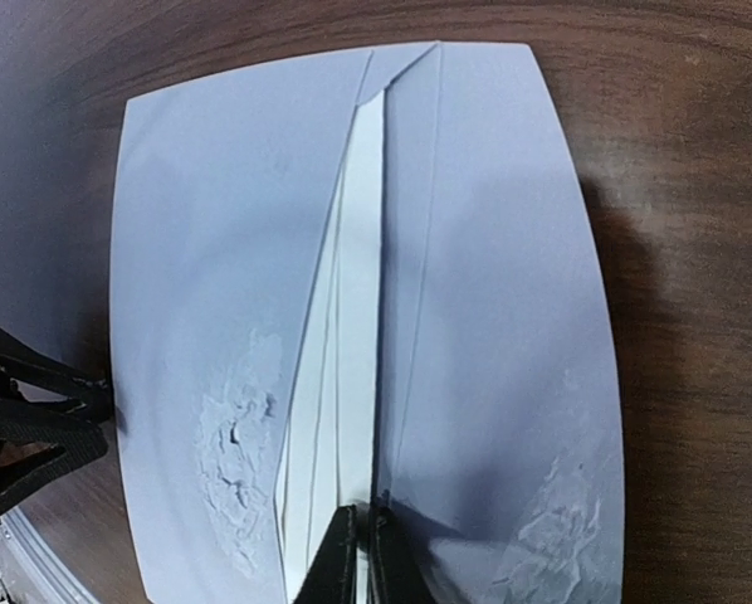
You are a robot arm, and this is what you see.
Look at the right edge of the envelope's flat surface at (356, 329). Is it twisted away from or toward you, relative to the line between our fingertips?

toward me

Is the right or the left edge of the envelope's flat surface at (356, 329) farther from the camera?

the left edge

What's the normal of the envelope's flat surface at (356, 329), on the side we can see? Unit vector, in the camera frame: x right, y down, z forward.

[-0.42, 0.06, -0.91]

